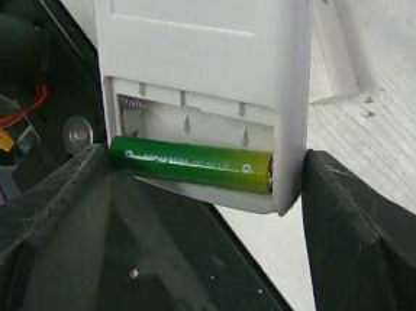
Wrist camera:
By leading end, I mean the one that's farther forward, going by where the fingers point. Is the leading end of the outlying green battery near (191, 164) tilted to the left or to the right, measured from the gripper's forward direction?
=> Left
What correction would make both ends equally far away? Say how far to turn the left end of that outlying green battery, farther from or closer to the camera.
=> Turn it 23° closer to the camera
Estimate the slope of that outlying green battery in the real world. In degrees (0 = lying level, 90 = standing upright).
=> 12°
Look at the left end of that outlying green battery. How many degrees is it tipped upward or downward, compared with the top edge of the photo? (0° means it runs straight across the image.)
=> 8° up
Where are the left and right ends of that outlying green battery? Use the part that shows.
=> (109, 152) and (273, 175)
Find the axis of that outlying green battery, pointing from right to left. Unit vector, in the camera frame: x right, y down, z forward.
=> x=-0.92, y=-0.12, z=0.36
